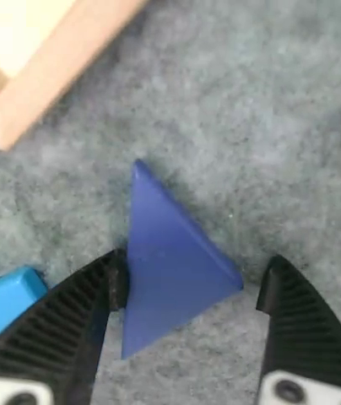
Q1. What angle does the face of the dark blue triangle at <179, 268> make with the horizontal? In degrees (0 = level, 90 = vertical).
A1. 9 degrees.

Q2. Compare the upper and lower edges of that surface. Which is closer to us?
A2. The upper edge.

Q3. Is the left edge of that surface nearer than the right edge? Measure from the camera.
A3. Yes.

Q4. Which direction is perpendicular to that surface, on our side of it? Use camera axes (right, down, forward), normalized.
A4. [0.17, 0.36, -0.92]

